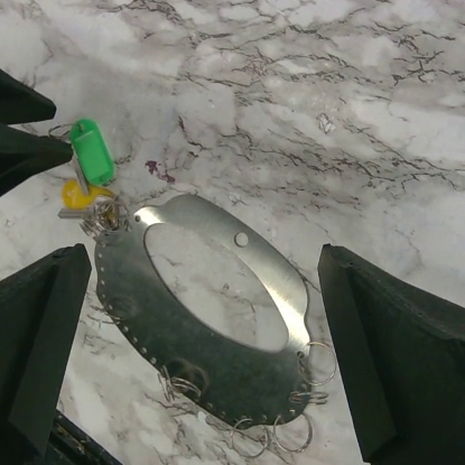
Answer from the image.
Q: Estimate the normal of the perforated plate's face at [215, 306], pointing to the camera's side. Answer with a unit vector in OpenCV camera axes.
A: x=-0.37, y=0.12, z=-0.92
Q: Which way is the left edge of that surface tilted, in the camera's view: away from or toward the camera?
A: away
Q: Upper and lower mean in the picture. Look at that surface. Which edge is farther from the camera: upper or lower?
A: lower
